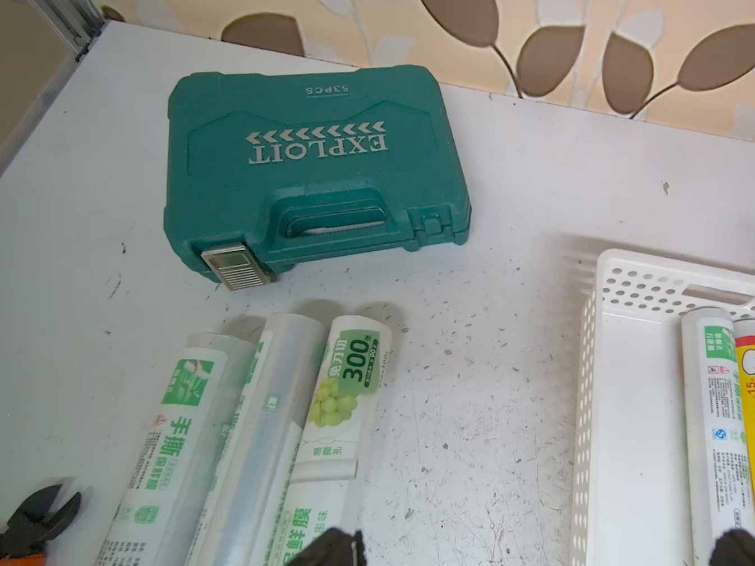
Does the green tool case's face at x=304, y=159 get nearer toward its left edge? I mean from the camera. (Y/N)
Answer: N
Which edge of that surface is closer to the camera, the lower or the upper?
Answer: lower
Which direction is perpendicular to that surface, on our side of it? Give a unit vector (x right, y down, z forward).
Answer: [-0.21, -0.49, -0.85]
